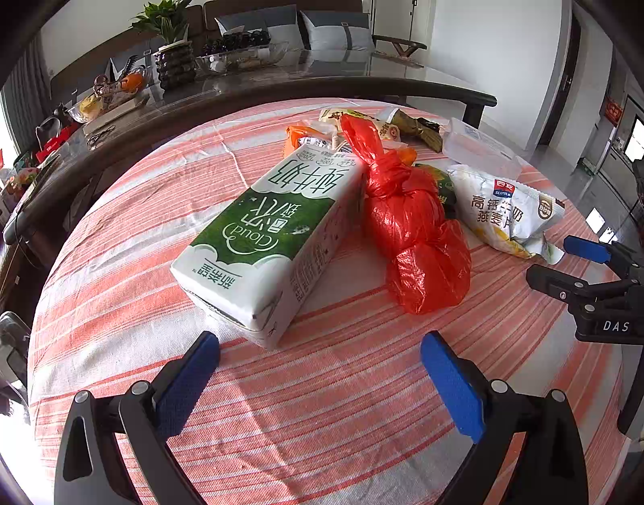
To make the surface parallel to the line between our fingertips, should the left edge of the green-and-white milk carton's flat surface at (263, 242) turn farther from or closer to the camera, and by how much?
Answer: Turn it closer to the camera by 3 degrees
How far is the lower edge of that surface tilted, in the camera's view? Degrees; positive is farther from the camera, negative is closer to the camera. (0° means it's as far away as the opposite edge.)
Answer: -46
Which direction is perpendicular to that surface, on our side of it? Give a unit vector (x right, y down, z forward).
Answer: x=-0.03, y=-0.67, z=-0.74
